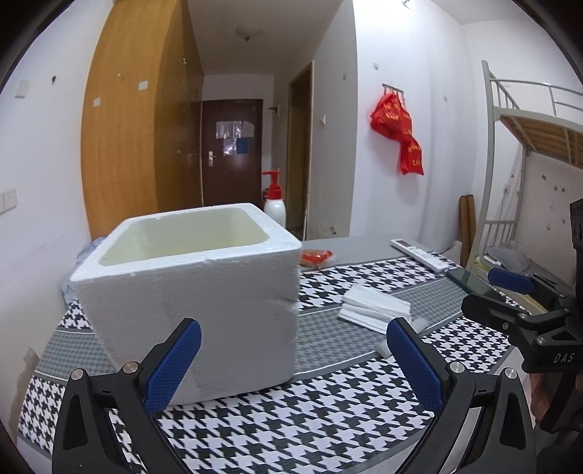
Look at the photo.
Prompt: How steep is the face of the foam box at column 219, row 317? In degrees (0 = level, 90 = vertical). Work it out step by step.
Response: Normal (right, down, forward): [0.40, 0.32, -0.86]
Up: [0.00, -0.94, -0.33]
Result: 89 degrees

